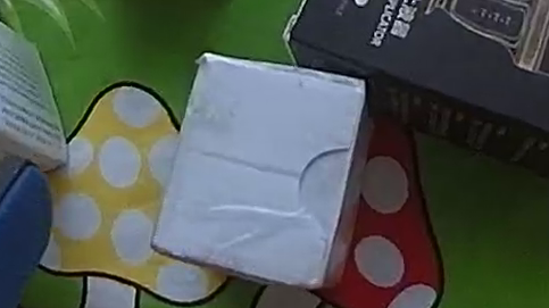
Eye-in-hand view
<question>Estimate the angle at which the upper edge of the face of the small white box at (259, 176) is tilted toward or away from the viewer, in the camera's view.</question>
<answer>away from the viewer by 7 deg</answer>
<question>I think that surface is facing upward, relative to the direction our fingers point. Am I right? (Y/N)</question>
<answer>Y</answer>
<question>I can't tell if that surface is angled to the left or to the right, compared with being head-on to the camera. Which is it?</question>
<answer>to the left</answer>
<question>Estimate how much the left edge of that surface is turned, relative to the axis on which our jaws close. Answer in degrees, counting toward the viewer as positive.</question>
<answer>-8</answer>
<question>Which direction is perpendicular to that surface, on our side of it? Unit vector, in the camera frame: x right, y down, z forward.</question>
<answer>x=-0.17, y=-0.15, z=-0.97</answer>
